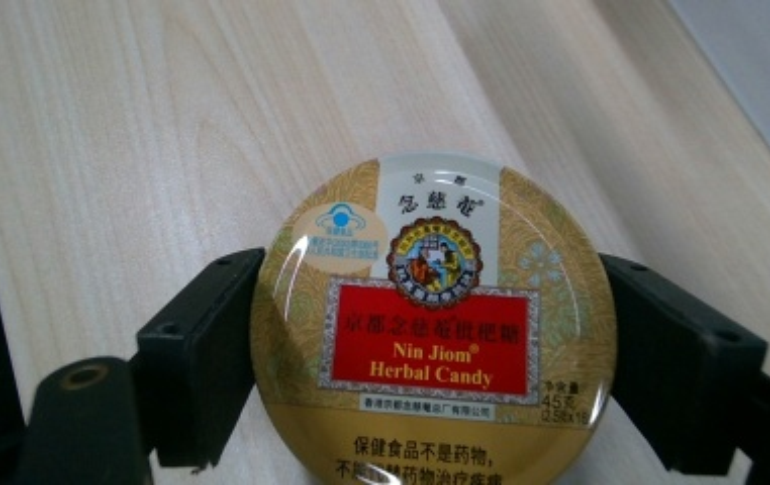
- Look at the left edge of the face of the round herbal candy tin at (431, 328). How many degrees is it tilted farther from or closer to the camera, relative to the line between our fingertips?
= farther from the camera by 4 degrees
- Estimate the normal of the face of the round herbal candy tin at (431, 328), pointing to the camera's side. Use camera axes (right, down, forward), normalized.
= x=-0.05, y=-0.18, z=-0.98
